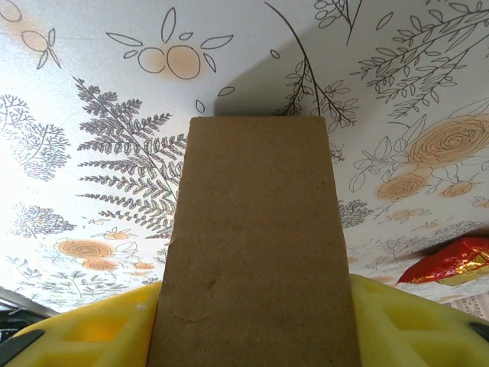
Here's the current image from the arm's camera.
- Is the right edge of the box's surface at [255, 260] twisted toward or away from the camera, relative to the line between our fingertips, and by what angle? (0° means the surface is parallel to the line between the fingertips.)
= 0 degrees
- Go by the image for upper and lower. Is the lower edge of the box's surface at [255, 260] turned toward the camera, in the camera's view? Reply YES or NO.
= YES
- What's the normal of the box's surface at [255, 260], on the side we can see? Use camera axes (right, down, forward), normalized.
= x=-0.02, y=-0.48, z=-0.88
